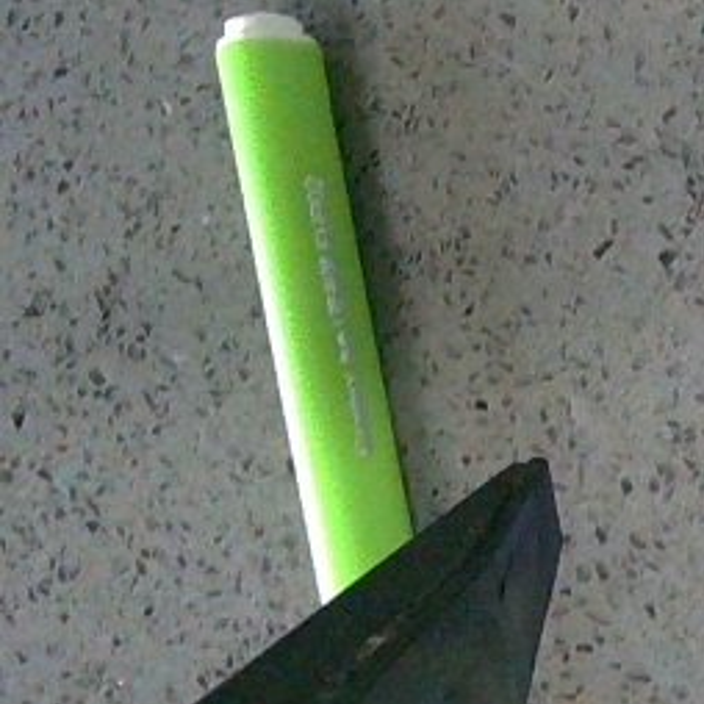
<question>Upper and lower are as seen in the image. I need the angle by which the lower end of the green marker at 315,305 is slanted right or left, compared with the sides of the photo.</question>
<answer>11 degrees right</answer>
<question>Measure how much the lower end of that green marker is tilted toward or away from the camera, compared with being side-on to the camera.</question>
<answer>7 degrees toward the camera</answer>
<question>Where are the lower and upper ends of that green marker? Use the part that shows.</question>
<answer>369,588 and 261,14</answer>
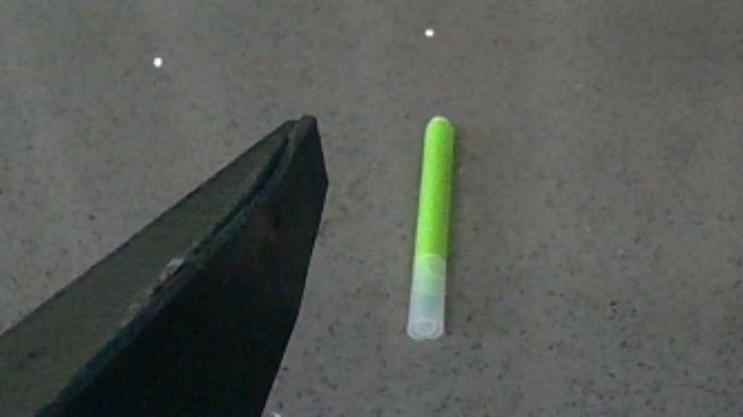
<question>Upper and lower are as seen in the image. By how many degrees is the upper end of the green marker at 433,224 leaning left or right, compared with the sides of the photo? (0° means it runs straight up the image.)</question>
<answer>4 degrees right</answer>
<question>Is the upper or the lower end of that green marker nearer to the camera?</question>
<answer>The lower end</answer>
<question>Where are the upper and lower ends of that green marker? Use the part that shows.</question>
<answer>440,116 and 426,338</answer>
